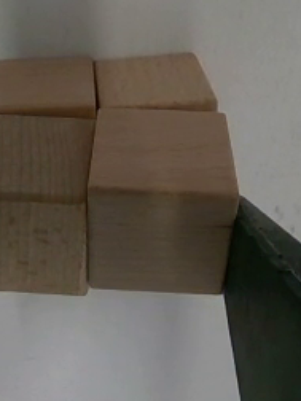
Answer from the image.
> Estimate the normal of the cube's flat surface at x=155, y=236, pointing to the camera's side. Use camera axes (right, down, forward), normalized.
[0.03, 0.60, -0.80]
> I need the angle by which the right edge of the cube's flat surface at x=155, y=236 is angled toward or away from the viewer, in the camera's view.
2° away
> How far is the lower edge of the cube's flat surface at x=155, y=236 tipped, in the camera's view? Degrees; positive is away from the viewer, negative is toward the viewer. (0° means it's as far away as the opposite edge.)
40
